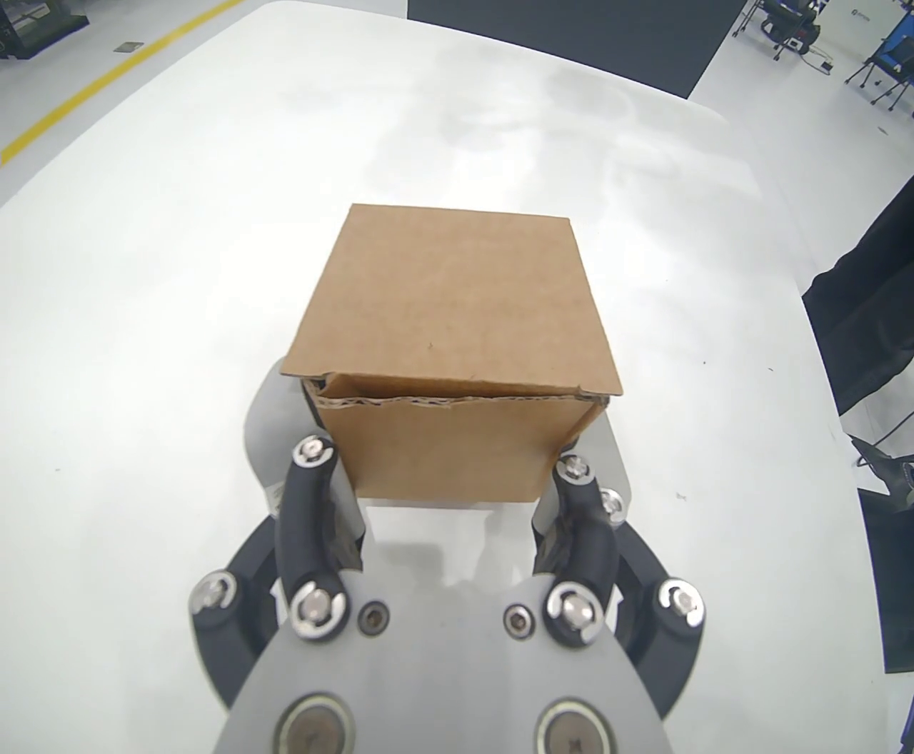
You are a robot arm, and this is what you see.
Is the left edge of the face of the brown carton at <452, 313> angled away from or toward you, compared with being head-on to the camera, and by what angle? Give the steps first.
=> Normal (right, down, forward): x=0.06, y=-0.58, z=-0.81
Result: 4° toward
